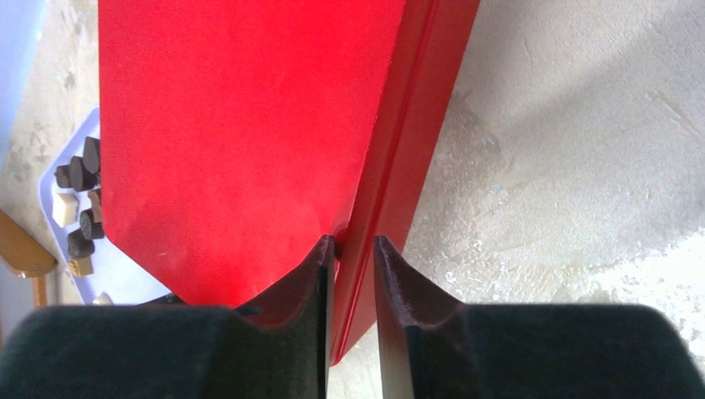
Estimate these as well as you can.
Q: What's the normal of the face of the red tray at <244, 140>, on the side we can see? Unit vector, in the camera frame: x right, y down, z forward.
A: x=-0.53, y=0.17, z=-0.83
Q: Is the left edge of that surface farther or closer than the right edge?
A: farther
